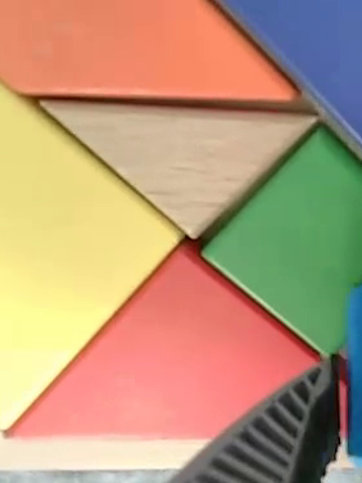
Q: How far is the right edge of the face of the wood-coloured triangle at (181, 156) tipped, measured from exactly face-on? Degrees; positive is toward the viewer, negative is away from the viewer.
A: 14
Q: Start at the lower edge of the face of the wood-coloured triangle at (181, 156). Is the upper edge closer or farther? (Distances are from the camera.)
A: Closer.
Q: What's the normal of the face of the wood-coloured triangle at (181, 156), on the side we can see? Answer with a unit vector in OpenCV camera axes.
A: (-0.24, 0.33, -0.92)
